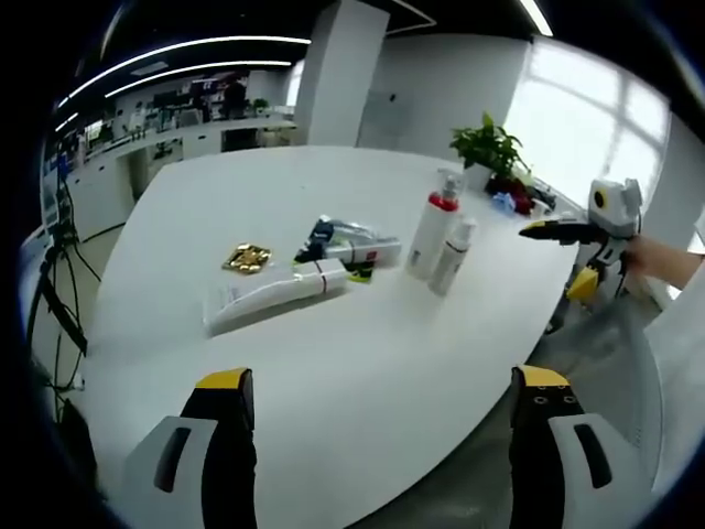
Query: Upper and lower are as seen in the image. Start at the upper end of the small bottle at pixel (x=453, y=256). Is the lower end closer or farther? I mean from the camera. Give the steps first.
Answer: Ends: lower (x=435, y=293); upper (x=469, y=218)
Axis, upper to lower (right, down, forward): [-0.16, 0.80, 0.57]
Result: farther
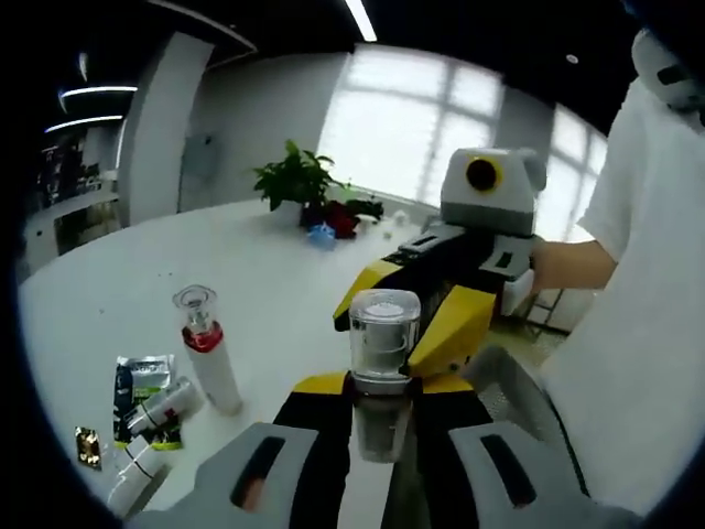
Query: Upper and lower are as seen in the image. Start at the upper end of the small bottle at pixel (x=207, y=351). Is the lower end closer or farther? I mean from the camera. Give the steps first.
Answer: Ends: lower (x=231, y=414); upper (x=191, y=286)
Axis, upper to lower (right, down, forward): [-0.10, 0.95, 0.31]
Result: farther
